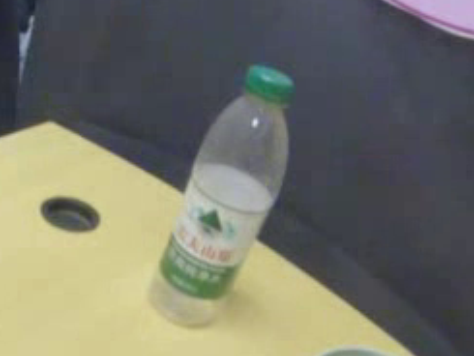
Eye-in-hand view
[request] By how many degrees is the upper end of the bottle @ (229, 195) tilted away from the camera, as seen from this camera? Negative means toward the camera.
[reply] -20
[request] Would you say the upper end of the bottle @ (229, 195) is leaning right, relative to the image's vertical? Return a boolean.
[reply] true
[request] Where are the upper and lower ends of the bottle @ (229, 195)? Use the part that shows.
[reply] (269, 67) and (176, 322)
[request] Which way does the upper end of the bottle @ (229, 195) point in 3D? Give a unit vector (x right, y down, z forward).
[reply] (0.32, -0.90, -0.29)
